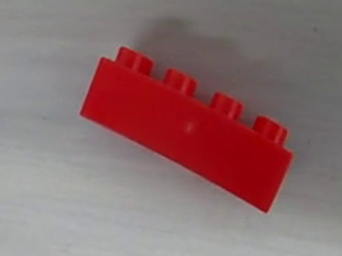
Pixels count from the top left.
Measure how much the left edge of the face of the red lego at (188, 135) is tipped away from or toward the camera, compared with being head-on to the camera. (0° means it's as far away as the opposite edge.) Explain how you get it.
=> Normal (right, down, forward): x=-0.08, y=0.03, z=-1.00
Result: away by 3 deg
